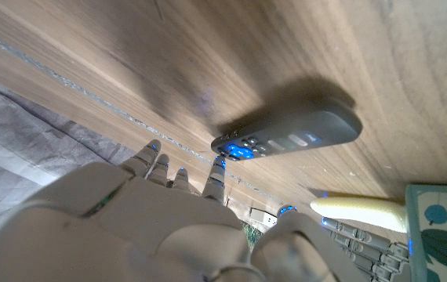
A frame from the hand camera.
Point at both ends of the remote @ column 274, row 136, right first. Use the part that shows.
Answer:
column 359, row 115 and column 212, row 151
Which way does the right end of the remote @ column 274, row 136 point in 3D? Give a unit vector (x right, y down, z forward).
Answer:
(0.58, -0.17, -0.80)
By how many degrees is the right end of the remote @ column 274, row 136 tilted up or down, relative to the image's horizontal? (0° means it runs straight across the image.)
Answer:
14° up
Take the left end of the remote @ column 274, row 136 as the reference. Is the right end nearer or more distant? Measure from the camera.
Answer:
nearer
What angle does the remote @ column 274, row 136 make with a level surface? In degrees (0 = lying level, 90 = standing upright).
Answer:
1°
